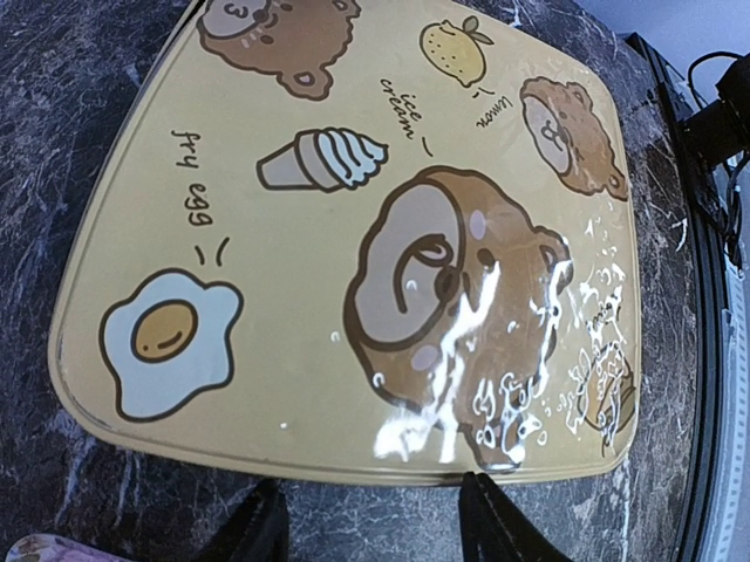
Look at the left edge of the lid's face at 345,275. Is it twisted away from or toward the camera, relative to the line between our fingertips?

Toward.

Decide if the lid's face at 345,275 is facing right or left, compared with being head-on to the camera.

Right.

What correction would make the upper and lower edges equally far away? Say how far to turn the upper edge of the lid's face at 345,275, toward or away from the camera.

Turn it 17° toward the camera.

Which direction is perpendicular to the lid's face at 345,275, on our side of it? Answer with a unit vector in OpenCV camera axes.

x=0.38, y=-0.27, z=-0.89

